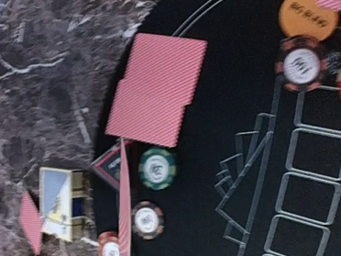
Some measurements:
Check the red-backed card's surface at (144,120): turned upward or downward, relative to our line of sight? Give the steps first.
Normal (right, down, forward): [-0.50, -0.21, -0.84]
Result: Upward
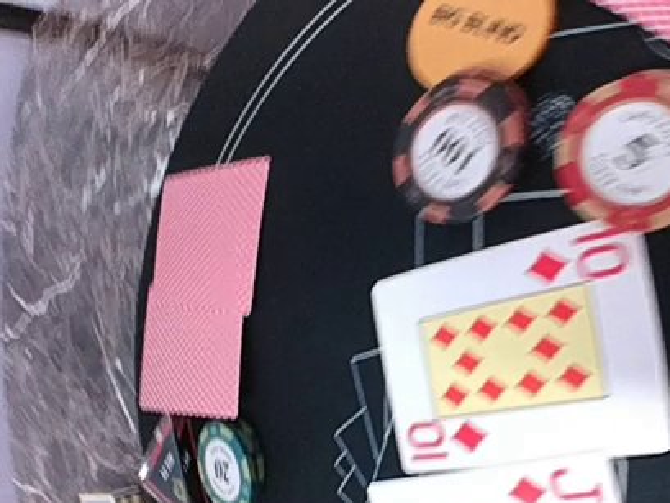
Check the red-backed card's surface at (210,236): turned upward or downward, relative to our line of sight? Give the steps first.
Normal (right, down, forward): [-0.69, -0.12, -0.72]
Result: Upward
